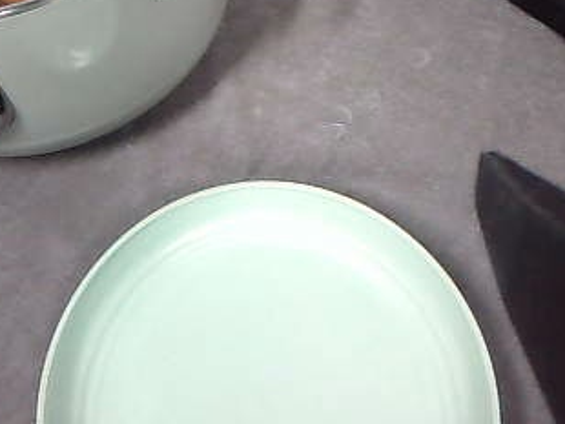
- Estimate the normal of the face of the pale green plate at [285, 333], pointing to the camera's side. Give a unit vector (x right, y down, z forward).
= [-0.06, -0.46, -0.89]
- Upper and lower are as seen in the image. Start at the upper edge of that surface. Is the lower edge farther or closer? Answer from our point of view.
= Closer.
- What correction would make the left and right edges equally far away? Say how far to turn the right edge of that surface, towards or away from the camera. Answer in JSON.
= {"turn": "away", "degrees": 4}
